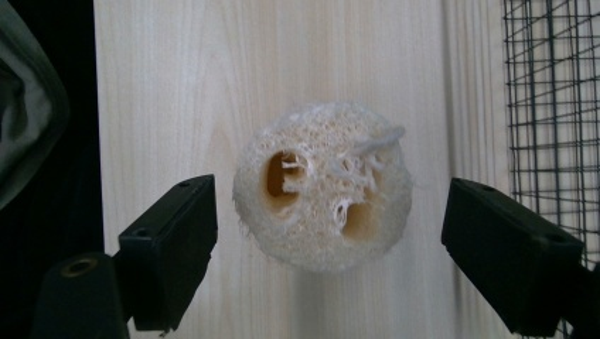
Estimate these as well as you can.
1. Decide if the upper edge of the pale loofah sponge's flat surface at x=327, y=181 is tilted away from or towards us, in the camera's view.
towards
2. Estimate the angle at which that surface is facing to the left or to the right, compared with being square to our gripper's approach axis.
3 degrees left
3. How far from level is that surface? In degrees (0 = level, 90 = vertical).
10 degrees
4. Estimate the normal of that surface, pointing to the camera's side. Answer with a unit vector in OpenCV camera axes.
[-0.05, 0.15, -0.99]
